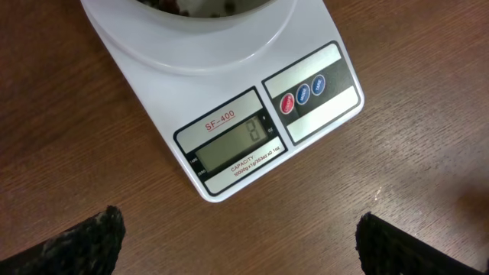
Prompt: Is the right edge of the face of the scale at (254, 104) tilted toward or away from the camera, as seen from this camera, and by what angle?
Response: 15 degrees away

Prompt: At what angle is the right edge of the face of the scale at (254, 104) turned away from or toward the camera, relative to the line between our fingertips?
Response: 13 degrees away

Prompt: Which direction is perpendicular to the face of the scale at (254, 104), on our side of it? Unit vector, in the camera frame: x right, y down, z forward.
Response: [0.23, 0.12, -0.97]

